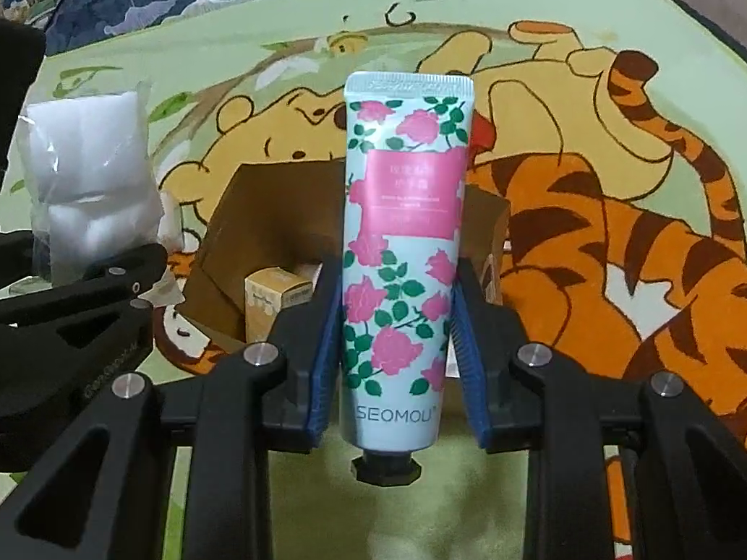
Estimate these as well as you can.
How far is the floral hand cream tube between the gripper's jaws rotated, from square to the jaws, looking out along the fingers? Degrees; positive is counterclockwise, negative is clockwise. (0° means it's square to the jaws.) -4
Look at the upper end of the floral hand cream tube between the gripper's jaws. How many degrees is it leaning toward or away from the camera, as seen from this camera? 4 degrees toward the camera.
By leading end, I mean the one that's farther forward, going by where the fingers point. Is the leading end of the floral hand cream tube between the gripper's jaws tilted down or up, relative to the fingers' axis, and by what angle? 62 degrees up.
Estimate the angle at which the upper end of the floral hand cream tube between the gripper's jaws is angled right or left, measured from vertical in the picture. 4 degrees right.
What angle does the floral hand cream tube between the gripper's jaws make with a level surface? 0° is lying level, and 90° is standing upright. 29 degrees.
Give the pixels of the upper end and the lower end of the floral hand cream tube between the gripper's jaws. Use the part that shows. column 412, row 73 and column 386, row 484
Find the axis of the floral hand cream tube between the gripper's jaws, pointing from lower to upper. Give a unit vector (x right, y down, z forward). (0.07, -1.00, -0.05)
